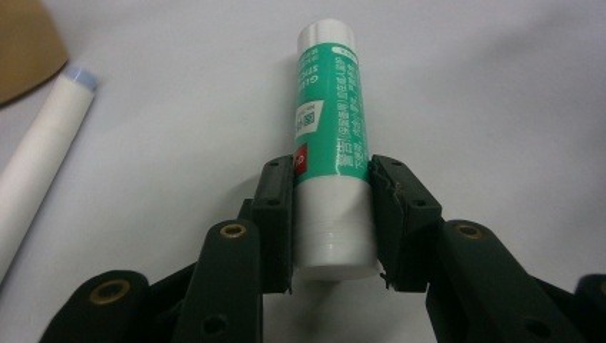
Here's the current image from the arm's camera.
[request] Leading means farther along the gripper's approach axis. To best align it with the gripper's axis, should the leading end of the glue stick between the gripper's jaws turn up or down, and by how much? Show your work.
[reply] Ends: upper (x=322, y=19); lower (x=340, y=279)
Axis, lower to upper (right, down, forward): x=-0.02, y=-0.90, z=0.43
Fingers: x=0.00, y=-0.30, z=0.95
Result: Turn it down by 47°
